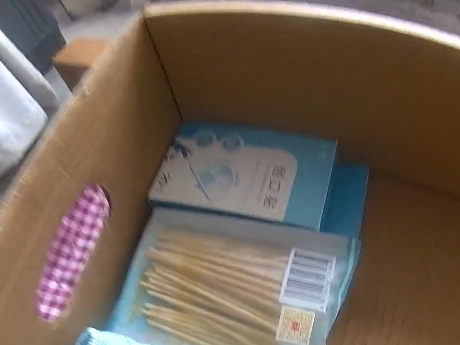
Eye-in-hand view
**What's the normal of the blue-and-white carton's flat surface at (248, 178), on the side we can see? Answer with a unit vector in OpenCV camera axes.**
(-0.18, -0.60, -0.78)

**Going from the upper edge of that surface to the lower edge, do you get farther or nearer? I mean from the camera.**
nearer

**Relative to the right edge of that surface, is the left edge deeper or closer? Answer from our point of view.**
deeper

